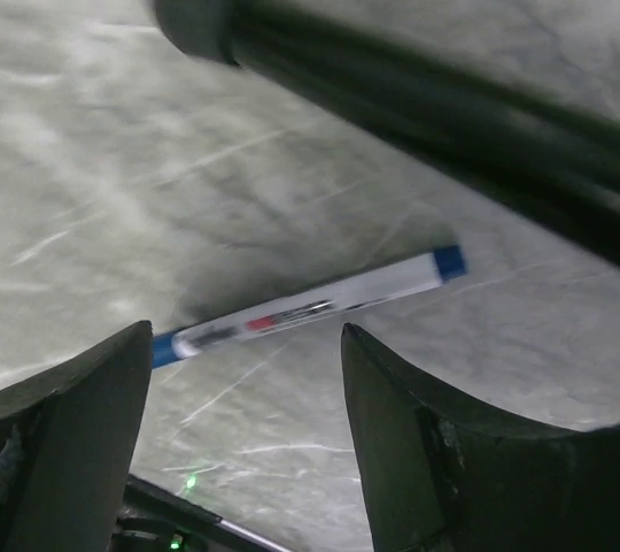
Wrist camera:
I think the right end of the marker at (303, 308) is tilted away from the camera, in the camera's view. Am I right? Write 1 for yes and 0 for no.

0

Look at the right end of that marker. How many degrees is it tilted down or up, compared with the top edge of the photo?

16 deg up.

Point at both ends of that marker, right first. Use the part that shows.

(464, 261) and (149, 352)

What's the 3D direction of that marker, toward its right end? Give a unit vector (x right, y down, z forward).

(0.89, -0.29, -0.35)

